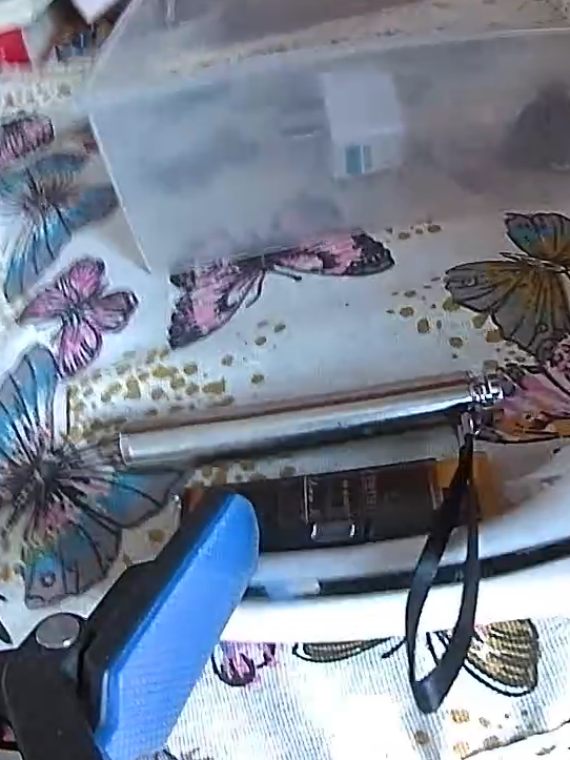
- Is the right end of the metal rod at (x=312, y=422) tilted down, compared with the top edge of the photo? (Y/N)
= N
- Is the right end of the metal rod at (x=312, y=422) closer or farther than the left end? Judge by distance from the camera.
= closer
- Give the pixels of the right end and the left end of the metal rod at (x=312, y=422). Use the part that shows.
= (x=509, y=384) and (x=116, y=455)
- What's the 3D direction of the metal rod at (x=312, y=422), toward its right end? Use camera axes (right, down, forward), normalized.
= (0.96, -0.18, -0.22)
